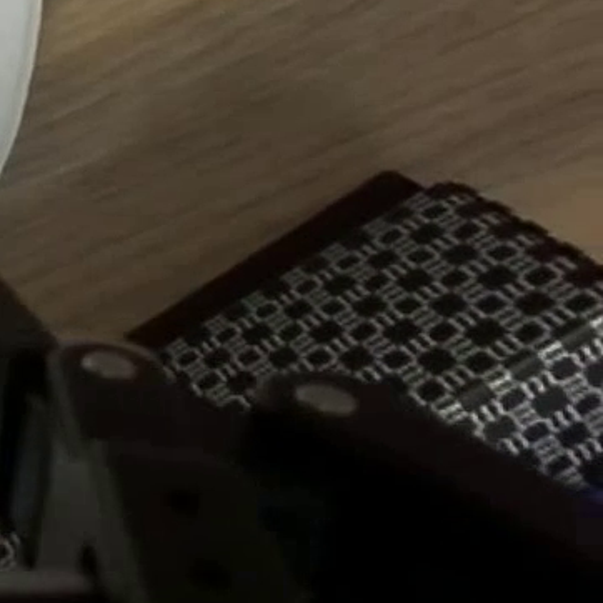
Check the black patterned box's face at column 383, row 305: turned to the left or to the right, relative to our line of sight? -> Left
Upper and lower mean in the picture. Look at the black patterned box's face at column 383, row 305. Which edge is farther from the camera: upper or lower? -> Upper
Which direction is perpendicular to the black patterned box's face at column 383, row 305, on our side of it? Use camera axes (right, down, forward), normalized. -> (-0.37, -0.66, -0.65)
